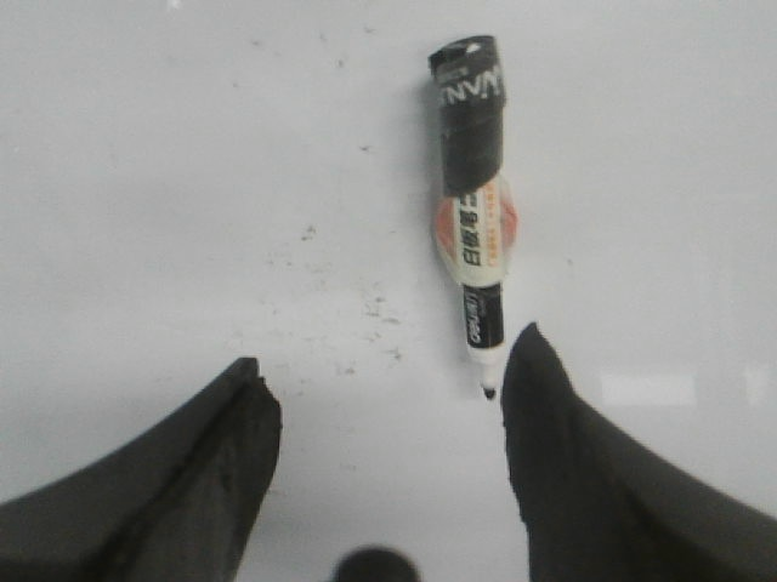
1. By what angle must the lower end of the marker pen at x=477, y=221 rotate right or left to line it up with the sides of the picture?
Turn it left by 4 deg.
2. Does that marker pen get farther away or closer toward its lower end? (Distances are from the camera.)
Farther away.
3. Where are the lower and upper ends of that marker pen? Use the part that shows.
x=488, y=398 and x=465, y=37
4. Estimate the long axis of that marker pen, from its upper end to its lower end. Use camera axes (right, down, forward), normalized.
(0.13, 0.84, 0.53)
